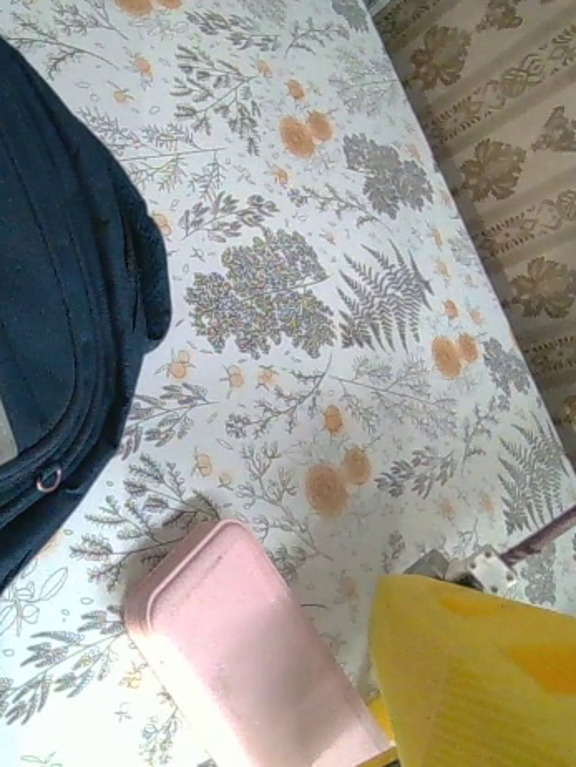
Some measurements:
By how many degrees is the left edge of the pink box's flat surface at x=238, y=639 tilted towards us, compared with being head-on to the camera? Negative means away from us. 38
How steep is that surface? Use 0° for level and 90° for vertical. 3 degrees
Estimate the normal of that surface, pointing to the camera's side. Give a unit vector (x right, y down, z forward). x=0.66, y=-0.31, z=-0.68
